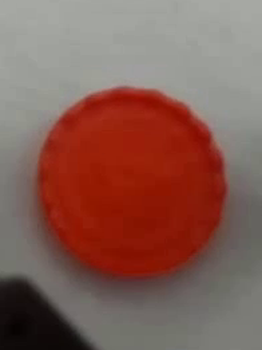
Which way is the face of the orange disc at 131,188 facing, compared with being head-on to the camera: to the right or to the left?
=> right
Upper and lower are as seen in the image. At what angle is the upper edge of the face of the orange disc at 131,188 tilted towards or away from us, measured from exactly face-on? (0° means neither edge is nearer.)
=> 7 deg away
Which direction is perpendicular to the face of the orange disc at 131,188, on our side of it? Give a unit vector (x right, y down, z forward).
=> [0.16, -0.13, -0.98]
